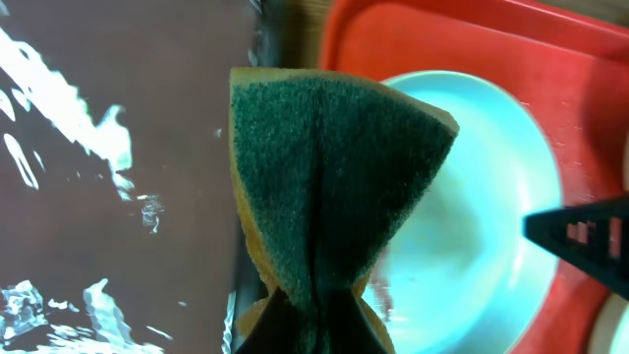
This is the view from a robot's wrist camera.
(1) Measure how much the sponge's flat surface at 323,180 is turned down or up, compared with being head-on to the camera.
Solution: 5° up
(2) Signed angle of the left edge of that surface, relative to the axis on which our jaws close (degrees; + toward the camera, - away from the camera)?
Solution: 8
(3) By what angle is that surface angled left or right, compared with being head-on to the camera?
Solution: 9° right
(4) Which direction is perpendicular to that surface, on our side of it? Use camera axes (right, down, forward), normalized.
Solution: [0.13, -0.10, -0.99]
